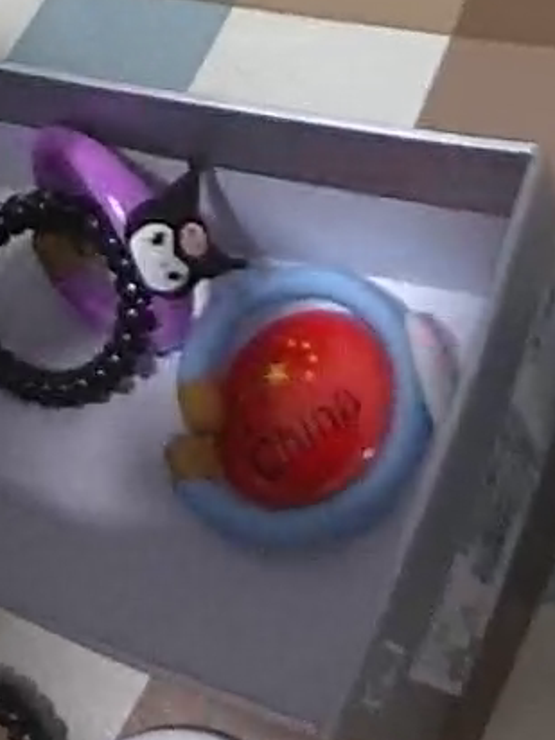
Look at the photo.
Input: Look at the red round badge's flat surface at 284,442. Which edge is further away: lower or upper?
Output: upper
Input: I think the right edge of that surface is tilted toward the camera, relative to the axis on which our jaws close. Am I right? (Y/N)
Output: Y
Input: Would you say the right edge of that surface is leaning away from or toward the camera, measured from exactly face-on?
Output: toward
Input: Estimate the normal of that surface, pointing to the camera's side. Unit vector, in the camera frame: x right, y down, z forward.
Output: x=-0.46, y=-0.38, z=-0.80
